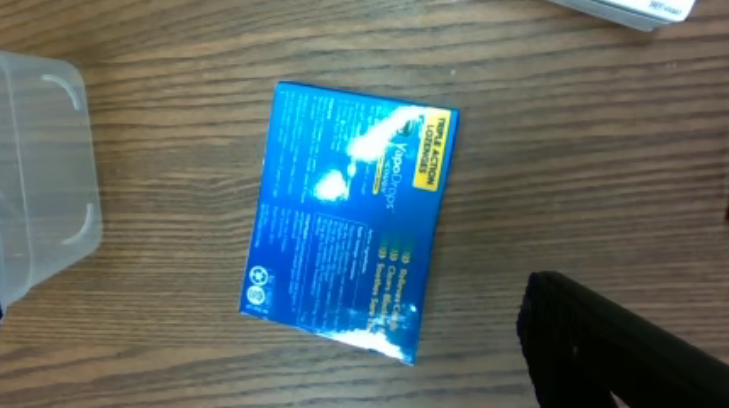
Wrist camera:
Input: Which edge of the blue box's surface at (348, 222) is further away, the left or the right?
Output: The left edge.
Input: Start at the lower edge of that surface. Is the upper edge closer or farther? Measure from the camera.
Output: Closer.
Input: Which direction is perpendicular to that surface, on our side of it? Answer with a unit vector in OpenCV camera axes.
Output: (-0.15, 0.18, -0.97)
